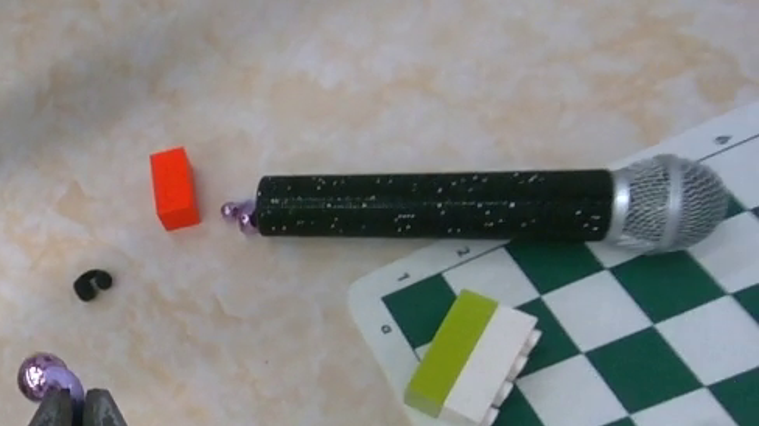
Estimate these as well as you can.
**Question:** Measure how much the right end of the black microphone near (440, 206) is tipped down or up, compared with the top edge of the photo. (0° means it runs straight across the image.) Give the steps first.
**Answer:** Ends: right (727, 204); left (224, 208)
Result: Up by 1°.

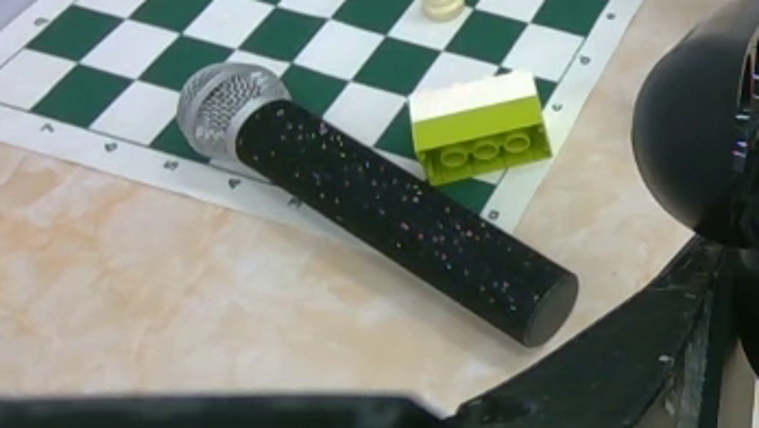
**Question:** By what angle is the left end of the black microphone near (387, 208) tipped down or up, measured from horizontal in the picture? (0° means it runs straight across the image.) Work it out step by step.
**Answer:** Ends: left (183, 85); right (567, 316)
Result: Up by 31°.

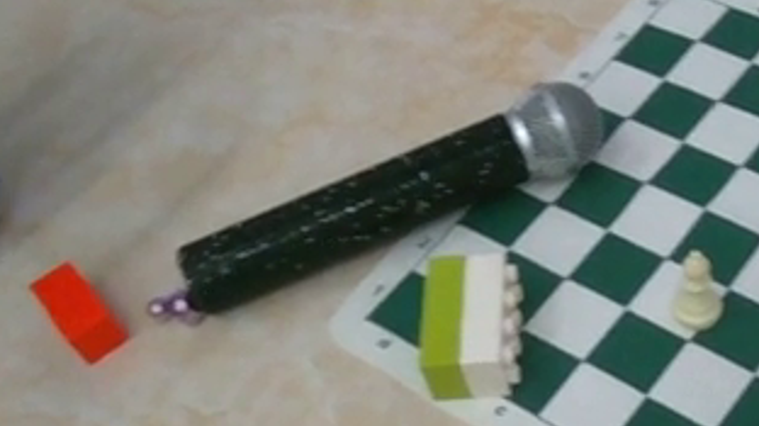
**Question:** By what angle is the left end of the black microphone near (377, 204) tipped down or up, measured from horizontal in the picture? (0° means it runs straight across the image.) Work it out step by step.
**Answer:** Ends: left (145, 302); right (599, 111)
Result: Down by 23°.

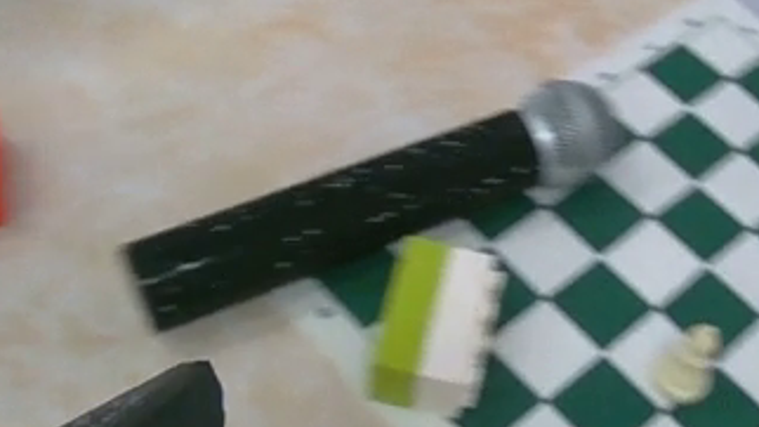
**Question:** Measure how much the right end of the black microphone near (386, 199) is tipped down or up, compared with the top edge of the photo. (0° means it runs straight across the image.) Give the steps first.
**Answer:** Ends: right (619, 109); left (138, 295)
Result: Up by 21°.

